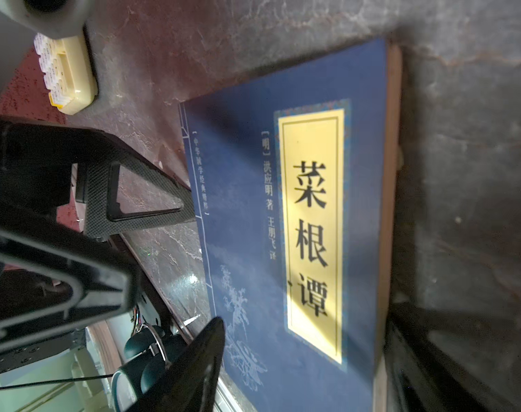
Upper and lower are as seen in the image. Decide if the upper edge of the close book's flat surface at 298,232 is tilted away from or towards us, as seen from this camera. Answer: Towards us
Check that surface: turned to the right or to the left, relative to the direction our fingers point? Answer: To the left
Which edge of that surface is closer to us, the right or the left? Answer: The right edge
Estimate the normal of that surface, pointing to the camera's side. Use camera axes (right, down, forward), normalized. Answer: (-0.74, 0.22, -0.63)
